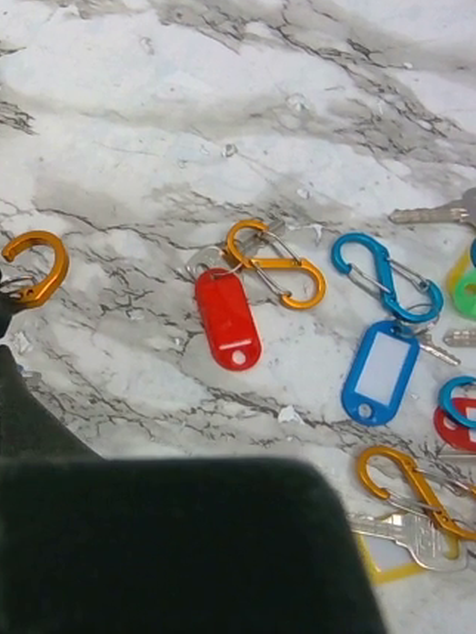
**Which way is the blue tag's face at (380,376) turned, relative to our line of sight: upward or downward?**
Up

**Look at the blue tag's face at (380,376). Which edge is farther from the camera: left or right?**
The right edge

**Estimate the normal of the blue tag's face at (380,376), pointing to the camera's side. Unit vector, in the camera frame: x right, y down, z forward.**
[0.18, -0.25, -0.95]

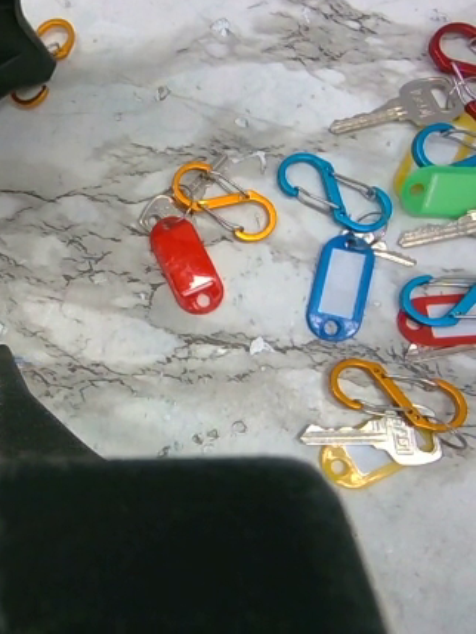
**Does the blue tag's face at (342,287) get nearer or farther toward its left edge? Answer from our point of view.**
Nearer

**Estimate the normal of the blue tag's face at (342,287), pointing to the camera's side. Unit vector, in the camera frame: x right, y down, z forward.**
[0.11, -0.11, -0.99]

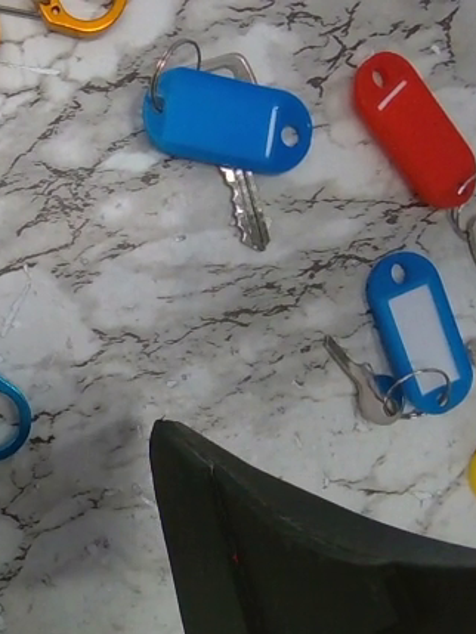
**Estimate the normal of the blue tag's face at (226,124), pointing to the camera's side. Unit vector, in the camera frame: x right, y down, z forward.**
[0.52, 0.06, -0.85]

